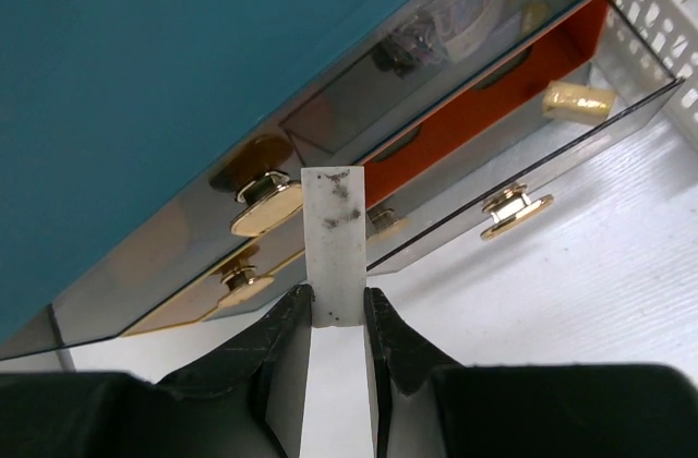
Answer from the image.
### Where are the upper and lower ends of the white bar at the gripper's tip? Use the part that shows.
(332,167) and (339,326)

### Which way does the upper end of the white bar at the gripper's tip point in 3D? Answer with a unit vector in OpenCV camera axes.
x=-0.03, y=-0.98, z=-0.22

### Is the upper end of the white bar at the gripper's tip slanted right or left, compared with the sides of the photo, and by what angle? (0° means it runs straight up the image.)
Left by 2°.

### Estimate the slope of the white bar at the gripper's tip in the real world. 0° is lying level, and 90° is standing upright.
16°.

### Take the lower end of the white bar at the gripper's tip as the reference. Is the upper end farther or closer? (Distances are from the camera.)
Closer.

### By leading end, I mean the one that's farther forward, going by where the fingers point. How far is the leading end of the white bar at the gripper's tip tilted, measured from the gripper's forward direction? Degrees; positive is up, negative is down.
54

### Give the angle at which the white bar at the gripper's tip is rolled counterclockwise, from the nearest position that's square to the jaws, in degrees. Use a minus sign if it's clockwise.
1

